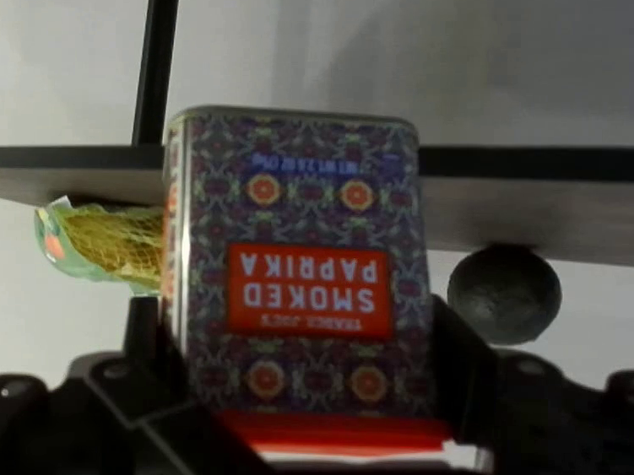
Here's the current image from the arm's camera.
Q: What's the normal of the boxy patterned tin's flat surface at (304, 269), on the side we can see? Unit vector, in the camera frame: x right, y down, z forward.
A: x=0.31, y=-0.35, z=-0.89
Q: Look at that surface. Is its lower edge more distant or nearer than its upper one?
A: nearer
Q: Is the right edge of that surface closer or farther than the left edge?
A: farther
